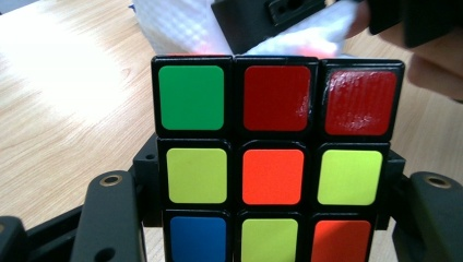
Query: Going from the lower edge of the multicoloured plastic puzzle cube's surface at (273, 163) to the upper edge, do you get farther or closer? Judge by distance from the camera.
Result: Closer.
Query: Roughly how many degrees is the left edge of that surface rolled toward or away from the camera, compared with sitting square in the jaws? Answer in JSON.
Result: {"direction": "away", "degrees": 2}
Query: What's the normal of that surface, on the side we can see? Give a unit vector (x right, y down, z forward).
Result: [-0.03, 0.21, -0.98]
